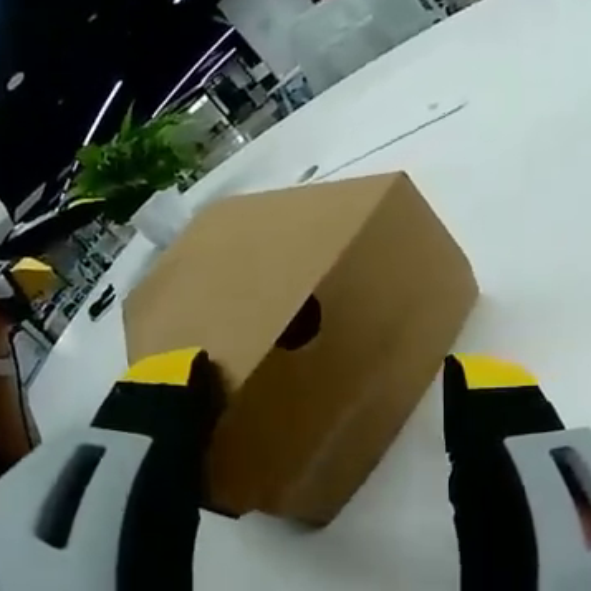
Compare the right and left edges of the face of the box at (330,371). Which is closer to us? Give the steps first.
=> Normal (right, down, forward): x=0.47, y=0.18, z=-0.87
Result: Left
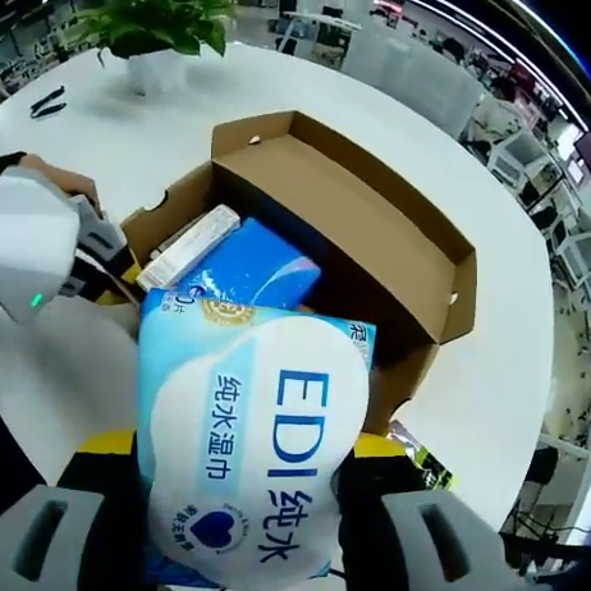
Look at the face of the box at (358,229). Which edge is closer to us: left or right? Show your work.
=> Normal (right, down, forward): x=0.37, y=-0.50, z=-0.78
Result: Left
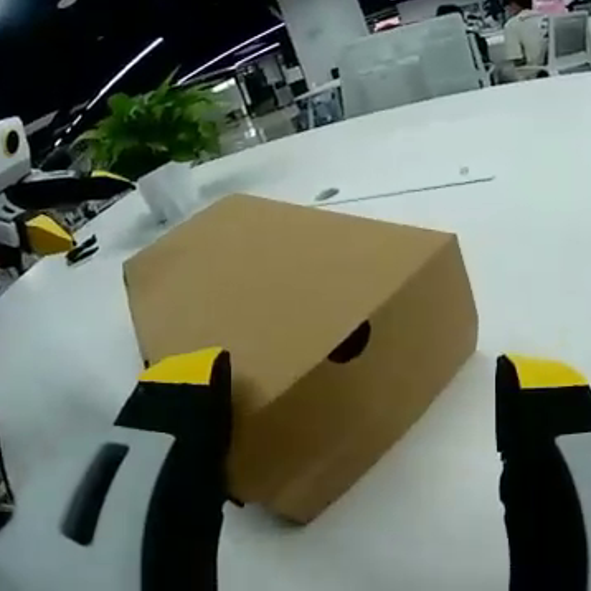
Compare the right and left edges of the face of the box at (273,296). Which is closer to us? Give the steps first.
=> Normal (right, down, forward): x=-0.42, y=-0.74, z=-0.52
Result: Right
